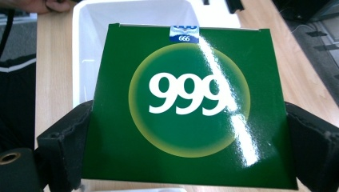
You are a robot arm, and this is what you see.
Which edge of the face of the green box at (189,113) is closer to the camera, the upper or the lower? The lower edge.
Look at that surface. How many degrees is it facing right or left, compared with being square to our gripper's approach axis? Left by 1°.
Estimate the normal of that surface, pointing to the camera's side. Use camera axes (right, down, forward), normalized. (0.00, -0.29, -0.96)
